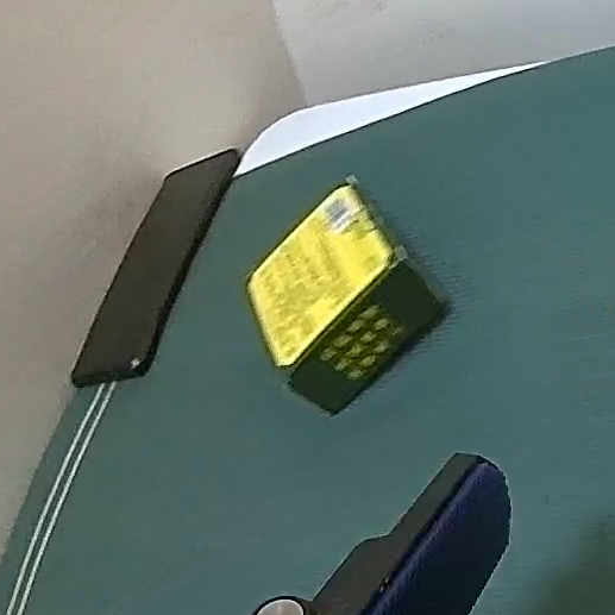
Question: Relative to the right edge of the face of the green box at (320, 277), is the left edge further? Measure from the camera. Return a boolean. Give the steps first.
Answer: Normal (right, down, forward): (-0.64, -0.47, -0.61)
Result: True

